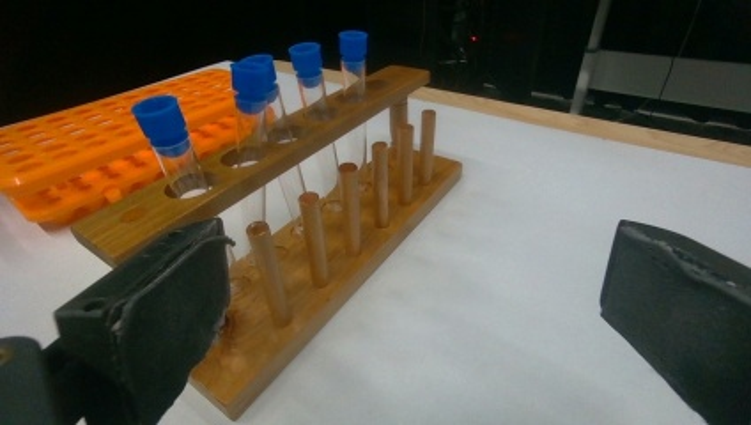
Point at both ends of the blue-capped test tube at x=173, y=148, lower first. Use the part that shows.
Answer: x=194, y=195 and x=151, y=97
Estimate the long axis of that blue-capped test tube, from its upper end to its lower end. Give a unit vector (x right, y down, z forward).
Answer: (-0.06, 0.65, 0.76)
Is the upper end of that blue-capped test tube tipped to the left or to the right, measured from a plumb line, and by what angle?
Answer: 2° to the left
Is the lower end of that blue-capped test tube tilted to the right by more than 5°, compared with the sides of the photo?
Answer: yes
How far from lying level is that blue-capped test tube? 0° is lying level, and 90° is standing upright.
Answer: 75°
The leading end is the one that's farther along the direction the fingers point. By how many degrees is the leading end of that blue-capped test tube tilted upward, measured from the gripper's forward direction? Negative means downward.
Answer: -58
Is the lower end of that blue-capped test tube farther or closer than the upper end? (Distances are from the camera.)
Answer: farther
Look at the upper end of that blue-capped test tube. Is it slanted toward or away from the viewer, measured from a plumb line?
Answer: toward the viewer
